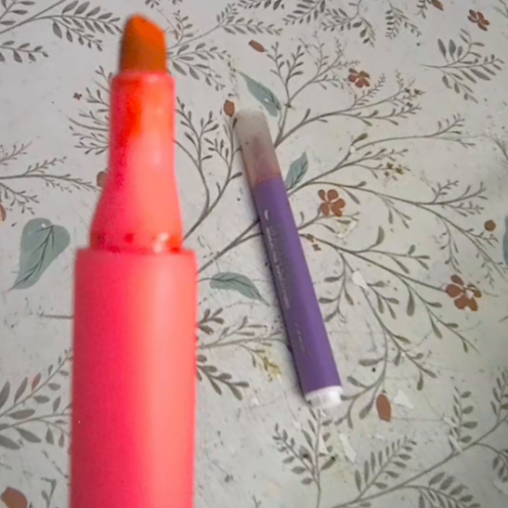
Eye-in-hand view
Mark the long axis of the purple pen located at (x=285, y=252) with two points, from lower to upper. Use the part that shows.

(x=324, y=406) and (x=247, y=108)

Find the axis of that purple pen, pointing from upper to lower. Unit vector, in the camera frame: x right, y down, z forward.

[0.21, 0.90, -0.38]

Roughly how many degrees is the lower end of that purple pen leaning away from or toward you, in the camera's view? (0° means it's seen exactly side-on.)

23° toward

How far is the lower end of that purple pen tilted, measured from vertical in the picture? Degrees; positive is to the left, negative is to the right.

-14

